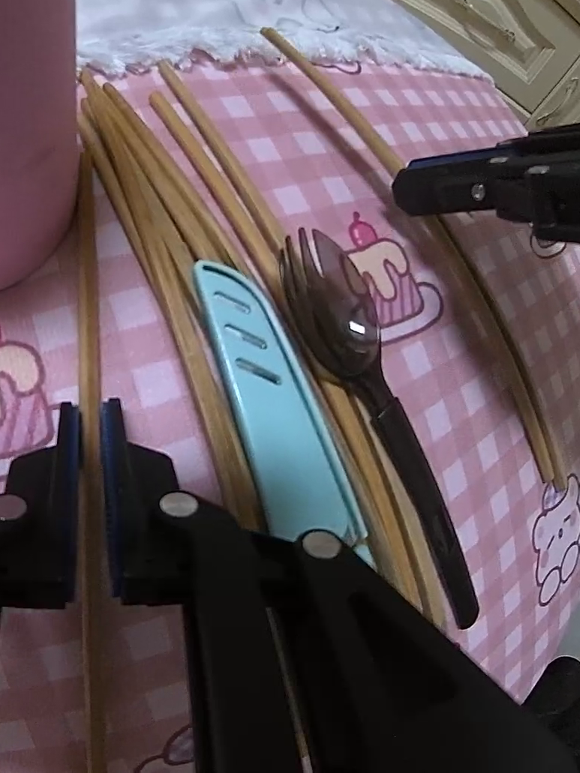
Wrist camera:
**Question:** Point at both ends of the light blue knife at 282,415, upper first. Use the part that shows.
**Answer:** 211,256 and 339,577

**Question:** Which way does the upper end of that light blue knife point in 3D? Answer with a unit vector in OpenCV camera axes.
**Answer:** (-0.41, -0.91, 0.04)

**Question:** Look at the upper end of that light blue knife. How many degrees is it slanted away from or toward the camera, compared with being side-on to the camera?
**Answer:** 0°

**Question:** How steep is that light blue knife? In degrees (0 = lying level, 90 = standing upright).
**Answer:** 3°

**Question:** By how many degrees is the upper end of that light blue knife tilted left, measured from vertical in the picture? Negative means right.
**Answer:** 22

